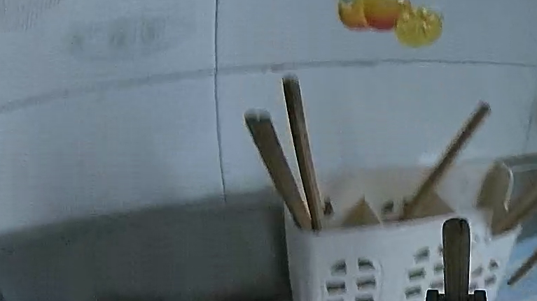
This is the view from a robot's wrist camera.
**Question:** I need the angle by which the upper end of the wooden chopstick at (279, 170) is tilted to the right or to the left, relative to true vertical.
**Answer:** to the left by 16°

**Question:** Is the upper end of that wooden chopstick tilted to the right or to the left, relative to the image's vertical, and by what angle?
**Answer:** to the left by 24°

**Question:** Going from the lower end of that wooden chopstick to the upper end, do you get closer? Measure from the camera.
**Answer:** yes

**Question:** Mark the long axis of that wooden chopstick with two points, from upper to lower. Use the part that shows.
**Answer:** (253, 109) and (308, 230)

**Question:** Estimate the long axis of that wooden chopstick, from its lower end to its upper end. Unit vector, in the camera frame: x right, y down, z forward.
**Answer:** x=-0.32, y=-0.68, z=-0.66

